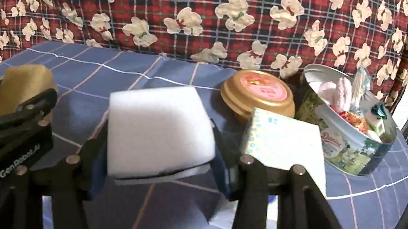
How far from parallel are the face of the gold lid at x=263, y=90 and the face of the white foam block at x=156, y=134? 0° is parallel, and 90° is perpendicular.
12°

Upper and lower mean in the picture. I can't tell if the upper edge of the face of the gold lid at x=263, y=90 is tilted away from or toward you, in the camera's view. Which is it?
away from me

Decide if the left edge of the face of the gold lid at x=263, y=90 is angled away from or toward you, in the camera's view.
toward me

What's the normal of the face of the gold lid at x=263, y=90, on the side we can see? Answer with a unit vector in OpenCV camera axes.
x=0.20, y=-0.74, z=-0.65

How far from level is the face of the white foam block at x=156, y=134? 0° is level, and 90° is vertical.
13°

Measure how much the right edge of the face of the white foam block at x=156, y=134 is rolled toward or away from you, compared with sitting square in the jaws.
0°

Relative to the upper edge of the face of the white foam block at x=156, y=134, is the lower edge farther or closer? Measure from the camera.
closer

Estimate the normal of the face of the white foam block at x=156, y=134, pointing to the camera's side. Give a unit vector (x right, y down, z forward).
x=0.19, y=-0.59, z=-0.79

